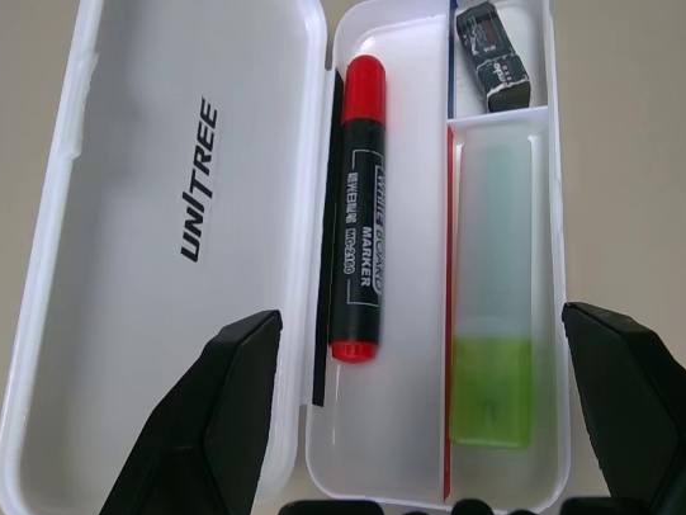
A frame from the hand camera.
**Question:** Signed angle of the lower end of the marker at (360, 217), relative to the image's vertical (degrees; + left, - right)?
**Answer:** 2

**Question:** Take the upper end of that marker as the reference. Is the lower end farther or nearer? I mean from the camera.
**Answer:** nearer

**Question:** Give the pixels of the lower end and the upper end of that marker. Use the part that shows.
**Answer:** (355, 363) and (366, 56)

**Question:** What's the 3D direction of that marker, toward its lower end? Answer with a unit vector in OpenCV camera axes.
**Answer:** [-0.04, 0.94, -0.34]

